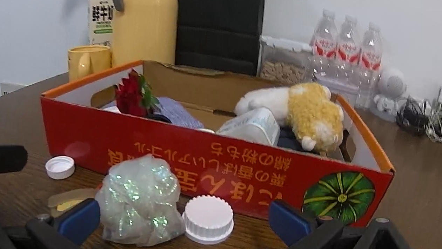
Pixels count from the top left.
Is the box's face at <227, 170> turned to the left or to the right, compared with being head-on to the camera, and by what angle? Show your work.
Normal (right, down, forward): (-0.22, 0.40, -0.89)
Result: left by 14°

